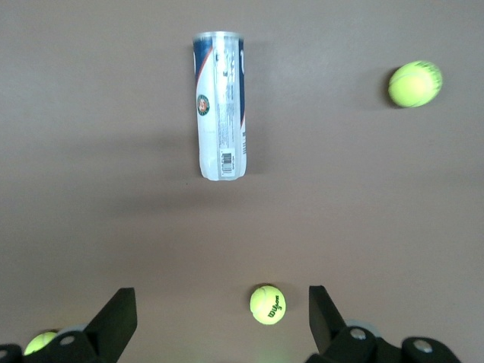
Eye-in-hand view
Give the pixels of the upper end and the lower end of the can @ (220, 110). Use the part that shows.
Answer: (216, 31) and (224, 180)
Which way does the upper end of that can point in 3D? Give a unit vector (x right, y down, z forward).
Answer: [-0.03, -0.96, -0.29]
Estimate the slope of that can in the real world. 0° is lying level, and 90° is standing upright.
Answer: 0°
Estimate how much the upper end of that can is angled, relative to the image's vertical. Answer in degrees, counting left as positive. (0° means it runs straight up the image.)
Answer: 3
